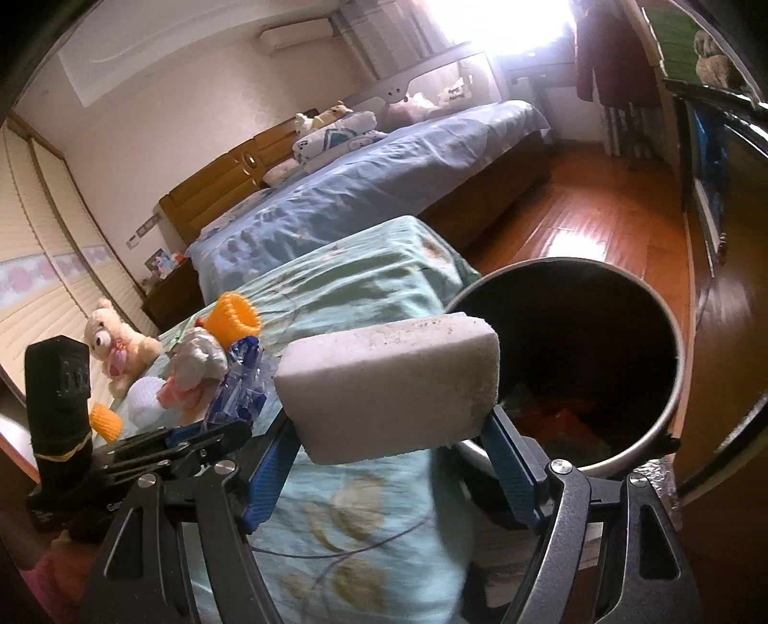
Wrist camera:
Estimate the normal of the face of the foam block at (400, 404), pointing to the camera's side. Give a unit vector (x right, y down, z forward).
[0.09, 0.36, -0.93]
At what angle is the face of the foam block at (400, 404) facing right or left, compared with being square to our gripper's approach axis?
6° right
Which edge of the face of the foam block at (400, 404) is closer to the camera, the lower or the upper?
Upper
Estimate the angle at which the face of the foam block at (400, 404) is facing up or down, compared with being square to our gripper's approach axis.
10° down
